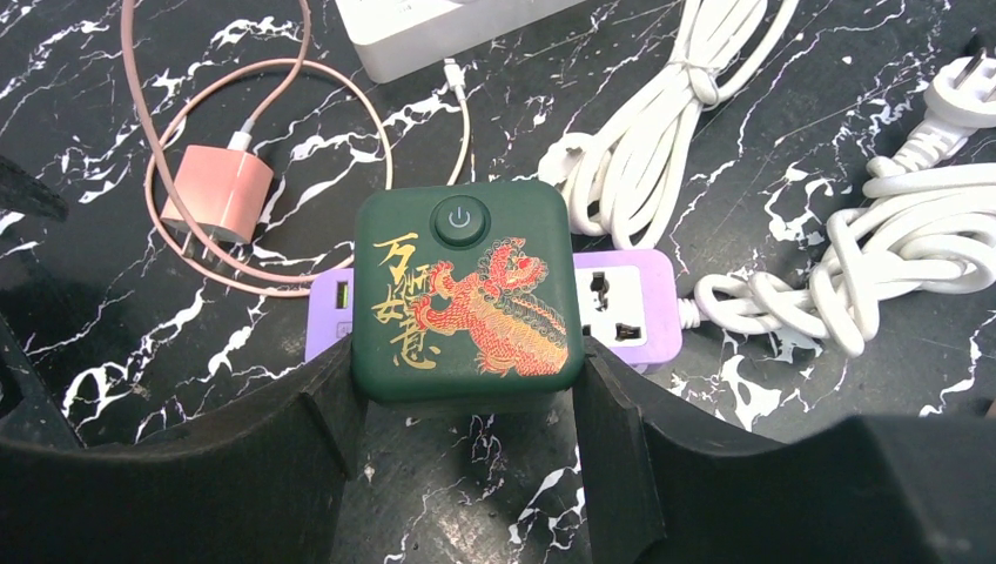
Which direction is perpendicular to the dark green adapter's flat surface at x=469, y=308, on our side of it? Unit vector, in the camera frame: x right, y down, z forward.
x=-0.01, y=-0.32, z=-0.95
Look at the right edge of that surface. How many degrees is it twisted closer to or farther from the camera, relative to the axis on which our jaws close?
1 deg closer
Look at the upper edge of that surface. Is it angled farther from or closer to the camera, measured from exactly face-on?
farther
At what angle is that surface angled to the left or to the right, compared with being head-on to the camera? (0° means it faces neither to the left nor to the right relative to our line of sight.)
4 deg left
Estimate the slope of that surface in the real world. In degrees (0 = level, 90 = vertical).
6 deg
